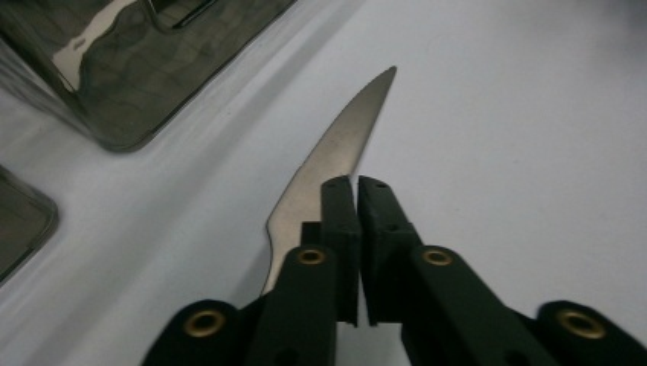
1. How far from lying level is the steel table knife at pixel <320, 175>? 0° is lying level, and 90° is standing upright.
0 deg
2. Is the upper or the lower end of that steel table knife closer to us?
the lower end
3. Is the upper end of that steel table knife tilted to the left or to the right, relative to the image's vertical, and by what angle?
34 deg to the right
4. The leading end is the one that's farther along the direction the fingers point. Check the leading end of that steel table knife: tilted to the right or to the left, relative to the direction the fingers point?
to the right
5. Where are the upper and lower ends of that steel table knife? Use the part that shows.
<392, 66> and <248, 282>
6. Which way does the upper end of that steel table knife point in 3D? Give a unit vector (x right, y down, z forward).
[0.49, -0.75, 0.44]
